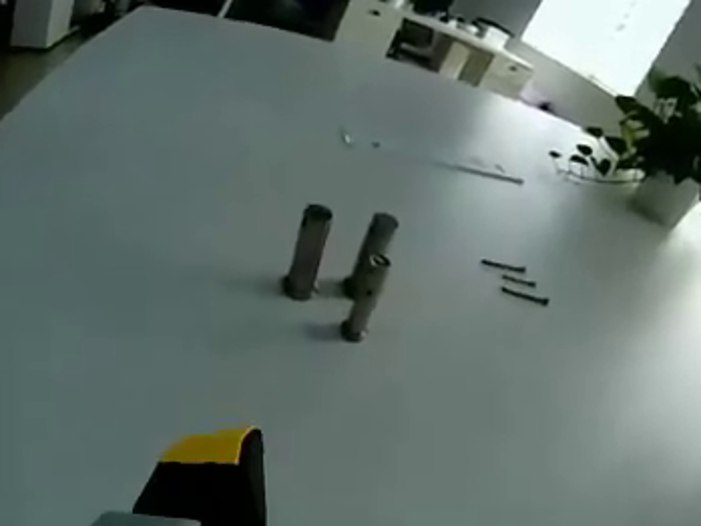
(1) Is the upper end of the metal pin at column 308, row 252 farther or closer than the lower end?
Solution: closer
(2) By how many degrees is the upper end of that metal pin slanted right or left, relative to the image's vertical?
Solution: right by 15°
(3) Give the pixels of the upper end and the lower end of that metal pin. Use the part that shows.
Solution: column 321, row 205 and column 296, row 299
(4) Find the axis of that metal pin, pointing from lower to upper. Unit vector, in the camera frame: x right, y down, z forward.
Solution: [0.27, -0.77, -0.57]
